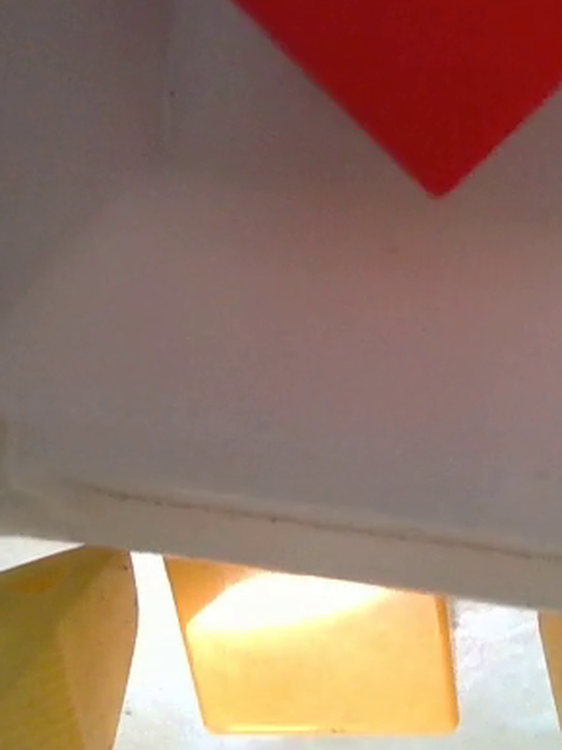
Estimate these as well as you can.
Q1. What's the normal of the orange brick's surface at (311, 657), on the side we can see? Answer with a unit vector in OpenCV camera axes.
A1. (-0.16, 0.35, -0.92)

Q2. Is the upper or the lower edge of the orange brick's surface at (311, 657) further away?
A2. the lower edge

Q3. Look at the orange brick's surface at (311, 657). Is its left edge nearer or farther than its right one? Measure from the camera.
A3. farther

